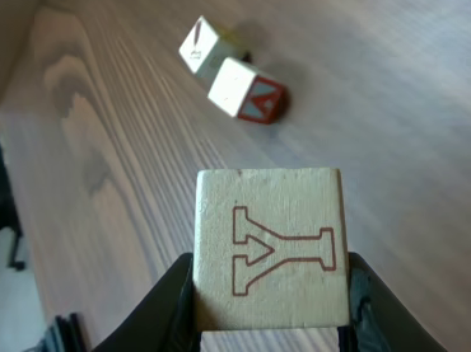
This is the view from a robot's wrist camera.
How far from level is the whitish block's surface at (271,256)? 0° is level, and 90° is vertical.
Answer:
43 degrees
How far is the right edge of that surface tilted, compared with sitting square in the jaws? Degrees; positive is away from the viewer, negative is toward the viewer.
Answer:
2
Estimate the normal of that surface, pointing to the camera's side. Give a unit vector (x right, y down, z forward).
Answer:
[-0.05, -0.22, -0.97]
